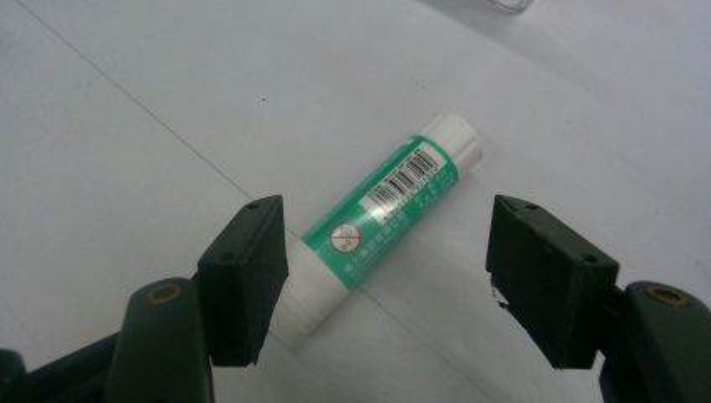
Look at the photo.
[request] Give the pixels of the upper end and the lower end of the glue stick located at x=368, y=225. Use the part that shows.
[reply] x=464, y=121 and x=271, y=330
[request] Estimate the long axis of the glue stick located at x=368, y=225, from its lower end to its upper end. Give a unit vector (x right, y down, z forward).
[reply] x=0.68, y=-0.71, z=0.18
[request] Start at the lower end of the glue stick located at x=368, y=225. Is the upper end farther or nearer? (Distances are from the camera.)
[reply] farther
